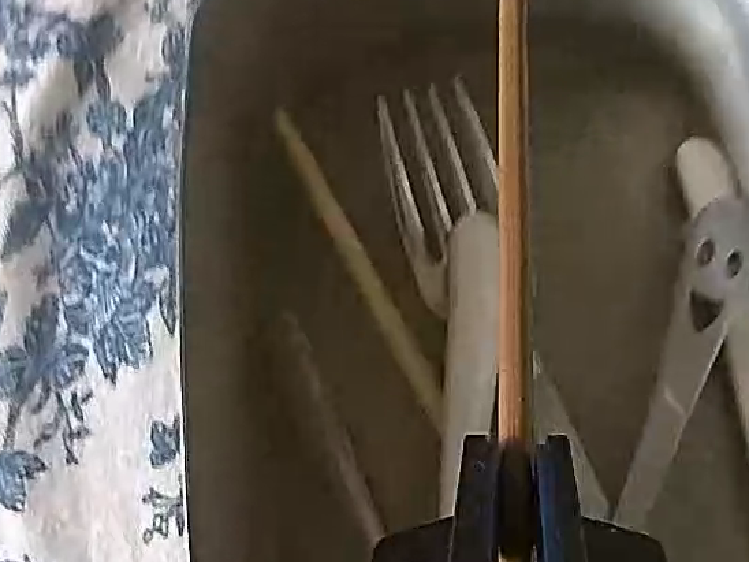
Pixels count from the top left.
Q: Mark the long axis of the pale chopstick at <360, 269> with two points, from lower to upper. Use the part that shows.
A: <448, 426> and <277, 110>
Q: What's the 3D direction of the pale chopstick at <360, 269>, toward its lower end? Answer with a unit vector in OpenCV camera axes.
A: [0.45, 0.82, -0.35]
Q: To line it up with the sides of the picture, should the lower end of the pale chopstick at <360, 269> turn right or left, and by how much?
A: turn it left by 28 degrees
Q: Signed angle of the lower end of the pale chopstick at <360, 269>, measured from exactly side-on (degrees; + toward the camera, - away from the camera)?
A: 23
